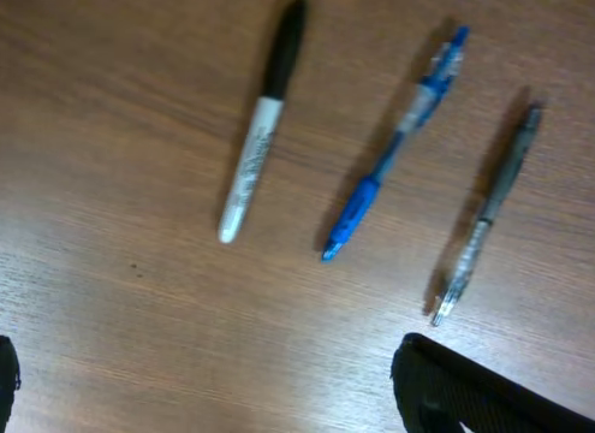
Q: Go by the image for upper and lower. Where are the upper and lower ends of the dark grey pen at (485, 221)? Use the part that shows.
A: (539, 101) and (436, 326)
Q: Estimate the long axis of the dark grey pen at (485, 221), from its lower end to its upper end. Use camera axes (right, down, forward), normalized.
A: x=0.23, y=-0.91, z=-0.34
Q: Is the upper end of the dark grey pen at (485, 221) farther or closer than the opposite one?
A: closer
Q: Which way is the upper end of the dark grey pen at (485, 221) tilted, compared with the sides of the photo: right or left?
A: right
